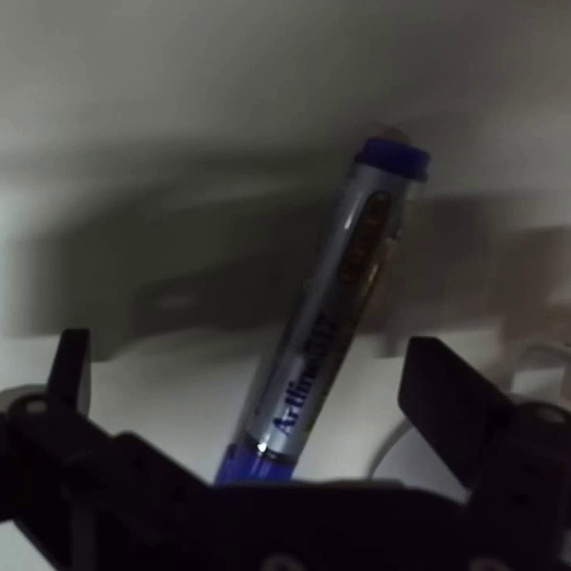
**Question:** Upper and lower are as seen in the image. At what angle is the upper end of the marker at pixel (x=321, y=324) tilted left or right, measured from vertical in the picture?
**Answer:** 23° right

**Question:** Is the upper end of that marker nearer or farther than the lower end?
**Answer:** nearer

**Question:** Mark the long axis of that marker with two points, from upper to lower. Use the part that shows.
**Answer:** (x=398, y=141) and (x=247, y=500)

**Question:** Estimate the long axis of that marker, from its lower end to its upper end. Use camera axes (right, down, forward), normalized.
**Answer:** (0.36, -0.92, -0.15)

